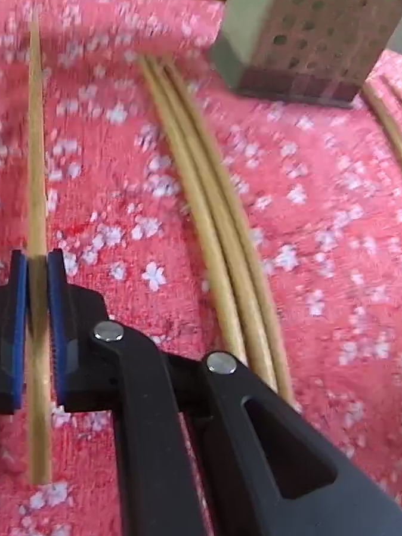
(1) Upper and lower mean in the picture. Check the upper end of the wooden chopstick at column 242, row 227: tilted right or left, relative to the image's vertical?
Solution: Left
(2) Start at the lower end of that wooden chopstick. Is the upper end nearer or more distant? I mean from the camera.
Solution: More distant
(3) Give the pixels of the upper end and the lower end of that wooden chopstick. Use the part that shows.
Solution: column 165, row 57 and column 288, row 406
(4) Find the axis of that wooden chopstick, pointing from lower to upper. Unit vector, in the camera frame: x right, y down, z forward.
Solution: x=-0.26, y=-0.90, z=0.34
